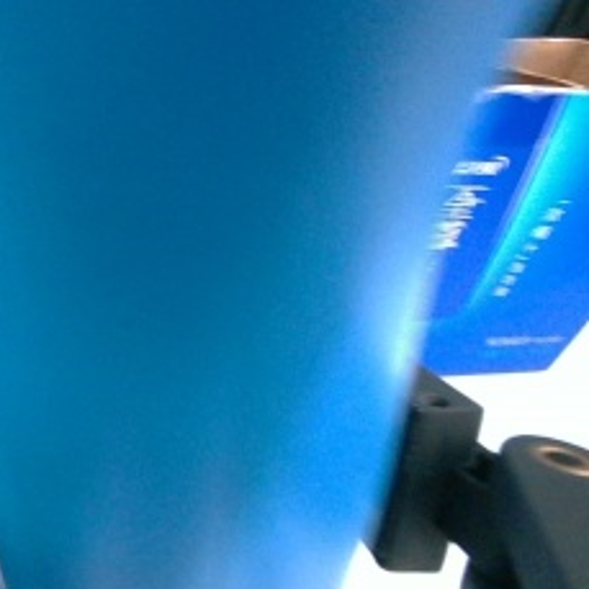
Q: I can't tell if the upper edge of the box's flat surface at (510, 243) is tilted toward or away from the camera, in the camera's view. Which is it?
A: toward
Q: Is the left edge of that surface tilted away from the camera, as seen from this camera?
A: no
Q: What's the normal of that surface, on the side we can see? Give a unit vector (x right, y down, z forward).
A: x=0.41, y=0.59, z=-0.69
